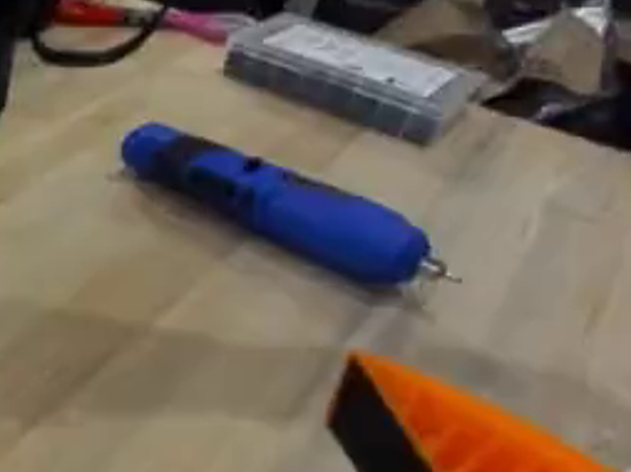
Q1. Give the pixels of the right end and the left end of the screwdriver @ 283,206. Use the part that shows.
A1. 458,281 and 125,139

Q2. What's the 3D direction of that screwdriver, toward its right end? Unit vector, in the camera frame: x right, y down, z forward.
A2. (0.86, 0.42, -0.28)

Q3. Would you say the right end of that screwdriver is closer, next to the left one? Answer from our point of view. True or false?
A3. true

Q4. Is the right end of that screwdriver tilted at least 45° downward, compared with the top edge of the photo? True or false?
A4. false

